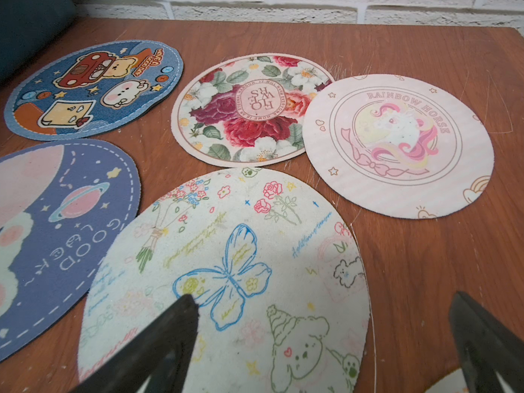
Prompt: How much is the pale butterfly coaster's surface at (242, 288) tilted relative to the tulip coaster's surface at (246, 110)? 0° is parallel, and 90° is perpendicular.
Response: 1°.

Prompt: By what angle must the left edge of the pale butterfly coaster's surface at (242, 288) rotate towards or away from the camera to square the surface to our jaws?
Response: Turn it 1° towards the camera.

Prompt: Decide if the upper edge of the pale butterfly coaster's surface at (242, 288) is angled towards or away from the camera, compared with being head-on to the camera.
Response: Away from the camera.

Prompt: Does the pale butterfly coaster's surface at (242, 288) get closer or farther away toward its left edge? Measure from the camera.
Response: Farther away.

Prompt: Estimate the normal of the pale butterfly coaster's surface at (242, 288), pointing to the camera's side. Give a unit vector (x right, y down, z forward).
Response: (-0.22, -0.53, -0.82)

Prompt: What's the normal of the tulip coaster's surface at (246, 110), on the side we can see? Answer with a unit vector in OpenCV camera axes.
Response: (-0.21, -0.53, -0.82)

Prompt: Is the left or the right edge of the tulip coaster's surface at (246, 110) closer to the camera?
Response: The right edge.

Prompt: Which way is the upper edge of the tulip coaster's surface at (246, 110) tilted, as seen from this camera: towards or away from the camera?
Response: Away from the camera.

